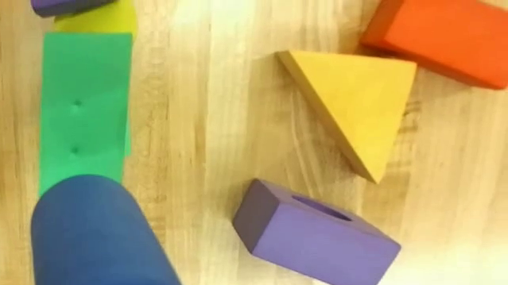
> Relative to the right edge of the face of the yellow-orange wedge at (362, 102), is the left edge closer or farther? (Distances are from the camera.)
closer
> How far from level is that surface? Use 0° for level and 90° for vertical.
2 degrees
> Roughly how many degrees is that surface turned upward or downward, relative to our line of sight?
7 degrees down
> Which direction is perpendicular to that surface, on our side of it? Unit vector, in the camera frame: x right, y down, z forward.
[0.15, 0.15, -0.98]
